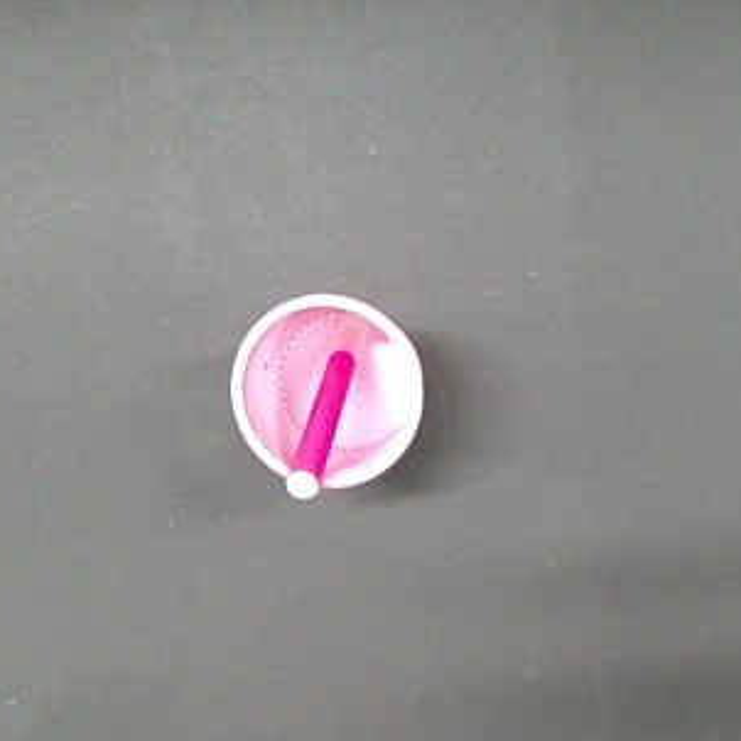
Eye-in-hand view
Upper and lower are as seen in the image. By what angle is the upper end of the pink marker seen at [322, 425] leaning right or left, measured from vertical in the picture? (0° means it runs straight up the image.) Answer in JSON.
{"direction": "right", "degrees": 18}
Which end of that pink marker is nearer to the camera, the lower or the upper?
the lower end
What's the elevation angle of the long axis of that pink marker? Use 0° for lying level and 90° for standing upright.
53 degrees
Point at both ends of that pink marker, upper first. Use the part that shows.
[346, 350] and [298, 498]
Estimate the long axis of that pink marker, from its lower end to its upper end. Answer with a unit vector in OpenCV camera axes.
[0.19, -0.63, 0.75]
